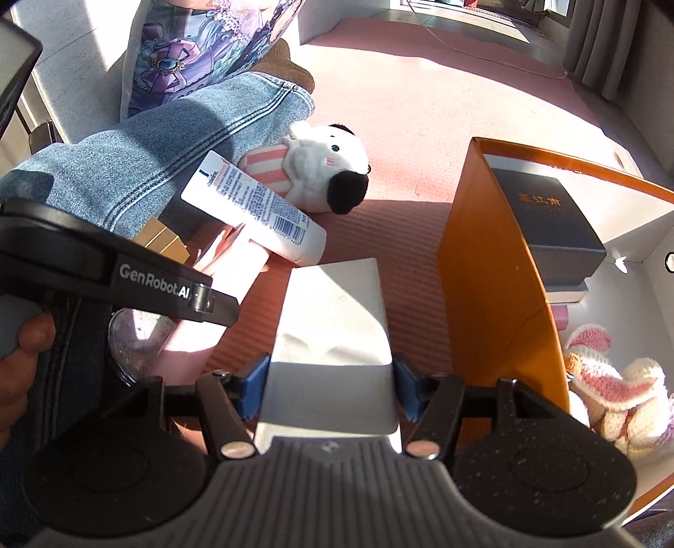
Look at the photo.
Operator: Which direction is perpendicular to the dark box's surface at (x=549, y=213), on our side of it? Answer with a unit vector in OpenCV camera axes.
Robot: (-0.03, -0.59, -0.81)
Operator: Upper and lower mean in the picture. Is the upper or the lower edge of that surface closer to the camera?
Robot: lower
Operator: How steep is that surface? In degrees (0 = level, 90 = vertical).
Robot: 3°
